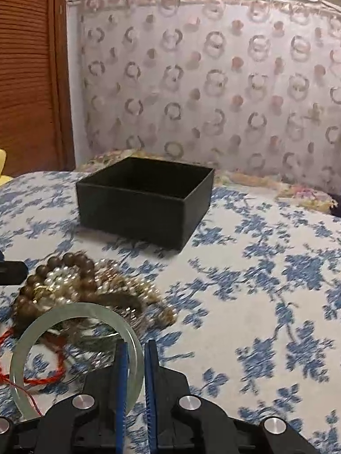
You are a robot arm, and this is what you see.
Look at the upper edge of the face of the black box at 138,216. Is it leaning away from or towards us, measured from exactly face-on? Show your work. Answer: Normal (right, down, forward): (-0.36, 0.45, -0.82)
Result: Towards.
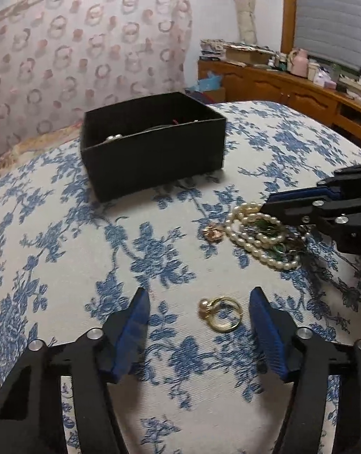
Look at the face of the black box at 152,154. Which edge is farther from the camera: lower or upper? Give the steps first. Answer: Normal (right, down, forward): (0.36, 0.70, -0.61)
Result: Lower.
